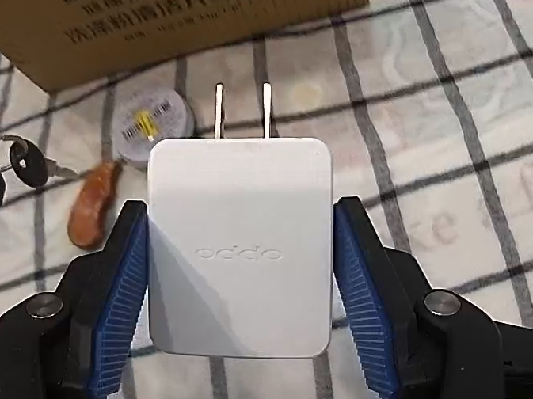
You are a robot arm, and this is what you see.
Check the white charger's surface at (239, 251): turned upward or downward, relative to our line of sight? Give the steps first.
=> Normal (right, down, forward): (-0.04, 0.10, -0.99)
Result: Down.
